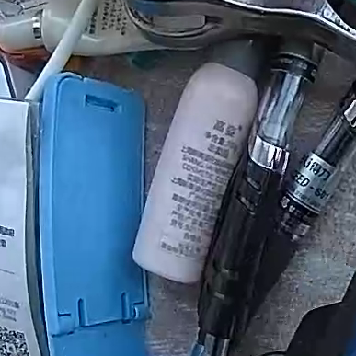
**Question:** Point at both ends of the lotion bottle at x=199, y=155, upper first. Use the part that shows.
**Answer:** x=247, y=37 and x=160, y=276

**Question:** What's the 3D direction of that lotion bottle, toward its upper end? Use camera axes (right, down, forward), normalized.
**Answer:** [0.36, -0.93, -0.01]

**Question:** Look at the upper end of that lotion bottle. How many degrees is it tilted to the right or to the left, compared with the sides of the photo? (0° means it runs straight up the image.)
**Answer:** 20° right

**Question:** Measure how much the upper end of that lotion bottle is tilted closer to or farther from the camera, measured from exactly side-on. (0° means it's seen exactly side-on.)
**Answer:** 3° farther

